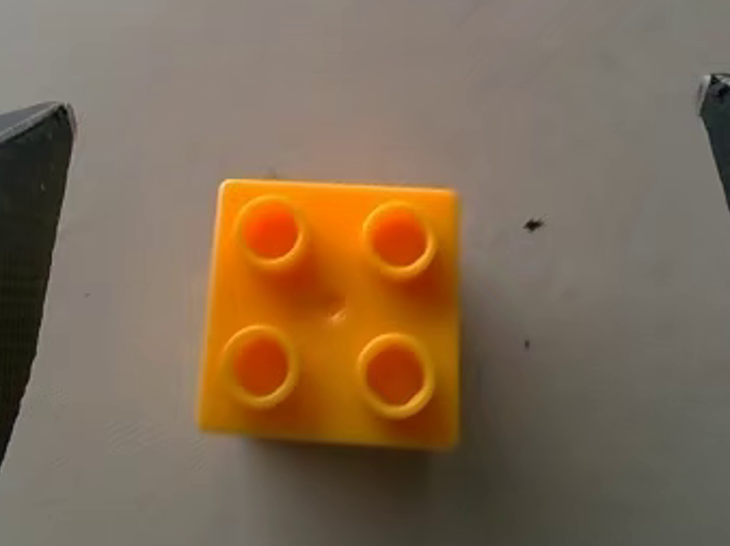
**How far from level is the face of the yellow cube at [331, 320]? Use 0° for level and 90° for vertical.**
4°

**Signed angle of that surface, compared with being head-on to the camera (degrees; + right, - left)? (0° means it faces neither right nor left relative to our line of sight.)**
-4

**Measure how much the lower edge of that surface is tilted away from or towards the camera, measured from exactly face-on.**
towards by 6°

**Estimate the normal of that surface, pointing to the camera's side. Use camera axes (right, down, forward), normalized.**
(-0.04, -0.15, -0.99)

